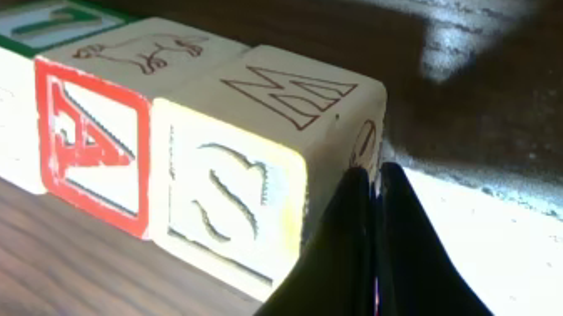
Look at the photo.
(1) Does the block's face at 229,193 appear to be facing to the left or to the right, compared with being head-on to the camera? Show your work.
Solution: Normal (right, down, forward): x=-0.52, y=0.40, z=-0.76
Result: To the left
